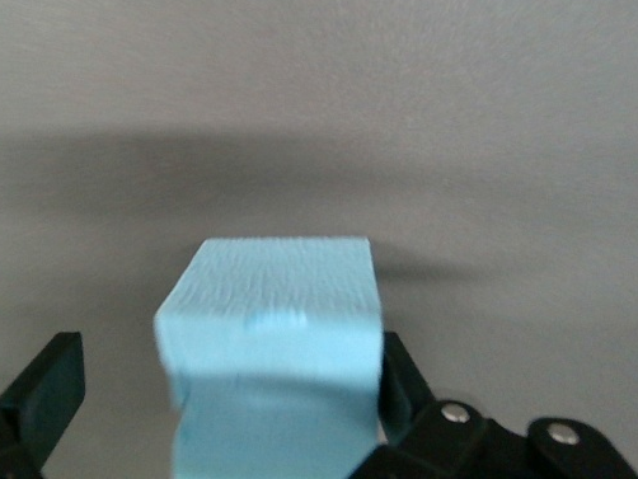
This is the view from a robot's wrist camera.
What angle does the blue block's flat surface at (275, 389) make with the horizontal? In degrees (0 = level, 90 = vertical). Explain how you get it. Normal (right, down, forward): x=0.07, y=0.34, z=-0.94
Up: x=0.01, y=0.34, z=-0.94
Result: 3°.
